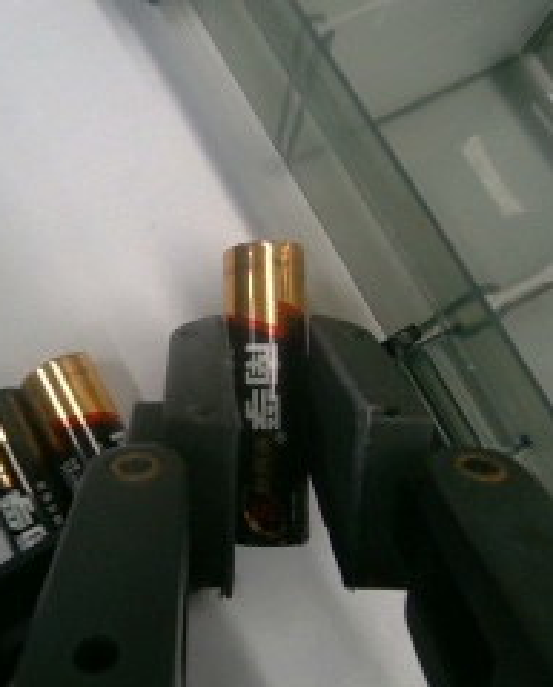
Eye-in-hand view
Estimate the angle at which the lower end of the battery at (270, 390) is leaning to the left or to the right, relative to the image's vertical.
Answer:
3° to the right
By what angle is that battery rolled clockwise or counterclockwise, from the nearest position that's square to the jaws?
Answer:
3° counterclockwise
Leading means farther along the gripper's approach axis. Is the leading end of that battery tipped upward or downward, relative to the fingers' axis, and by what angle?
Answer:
73° upward
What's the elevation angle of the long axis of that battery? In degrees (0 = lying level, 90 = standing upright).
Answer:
12°
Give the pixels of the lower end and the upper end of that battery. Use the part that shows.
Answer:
(278, 545) and (262, 241)
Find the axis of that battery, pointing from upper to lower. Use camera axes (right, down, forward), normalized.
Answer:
[0.05, 1.00, 0.02]
